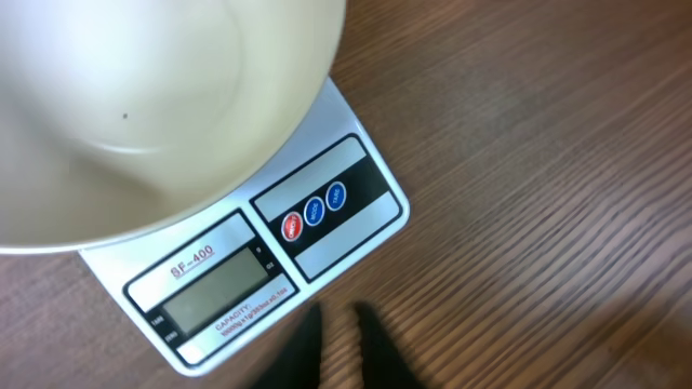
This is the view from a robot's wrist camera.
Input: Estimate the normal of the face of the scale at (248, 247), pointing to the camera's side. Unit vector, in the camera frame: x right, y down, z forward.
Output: x=0.25, y=0.05, z=-0.97
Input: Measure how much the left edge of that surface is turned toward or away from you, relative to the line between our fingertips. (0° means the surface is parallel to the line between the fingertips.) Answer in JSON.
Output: {"direction": "toward", "degrees": 15}
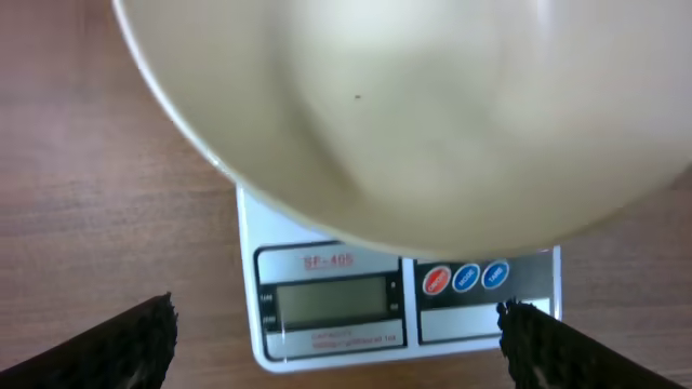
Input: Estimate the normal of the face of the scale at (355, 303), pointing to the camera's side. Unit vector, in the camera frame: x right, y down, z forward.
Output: x=0.06, y=0.07, z=-1.00
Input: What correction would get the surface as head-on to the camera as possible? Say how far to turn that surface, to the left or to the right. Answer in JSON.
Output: {"turn": "left", "degrees": 5}
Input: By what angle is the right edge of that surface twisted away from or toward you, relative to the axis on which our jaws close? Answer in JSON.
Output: {"direction": "away", "degrees": 4}
